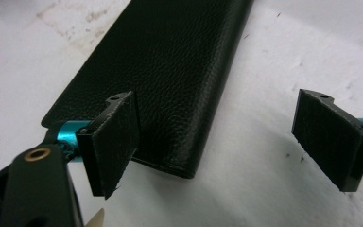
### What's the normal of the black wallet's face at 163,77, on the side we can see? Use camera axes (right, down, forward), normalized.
x=-0.26, y=-0.45, z=-0.86

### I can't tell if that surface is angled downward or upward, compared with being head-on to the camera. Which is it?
upward

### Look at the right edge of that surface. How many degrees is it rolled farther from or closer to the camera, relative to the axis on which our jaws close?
closer to the camera by 11 deg

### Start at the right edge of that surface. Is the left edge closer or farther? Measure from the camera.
farther

